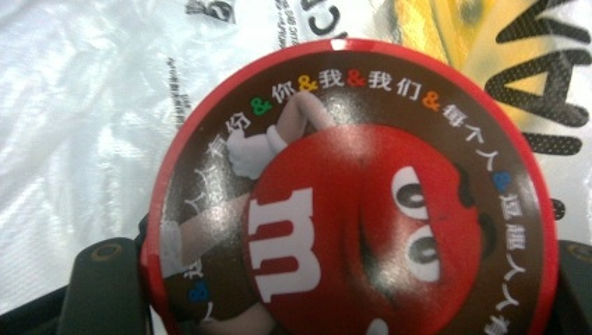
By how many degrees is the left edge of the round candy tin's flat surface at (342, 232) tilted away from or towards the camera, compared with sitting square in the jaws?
4 deg away
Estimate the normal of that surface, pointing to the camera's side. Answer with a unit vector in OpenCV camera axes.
x=-0.06, y=-0.11, z=-0.99
